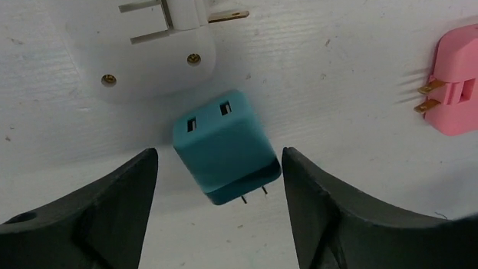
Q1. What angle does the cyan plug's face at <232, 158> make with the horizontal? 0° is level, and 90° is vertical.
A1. 8 degrees

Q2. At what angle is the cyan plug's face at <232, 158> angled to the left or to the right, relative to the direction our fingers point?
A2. Right by 6 degrees

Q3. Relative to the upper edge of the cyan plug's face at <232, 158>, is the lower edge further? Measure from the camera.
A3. Yes

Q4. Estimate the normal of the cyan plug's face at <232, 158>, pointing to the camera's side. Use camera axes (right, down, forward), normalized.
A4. [0.11, 0.48, -0.87]

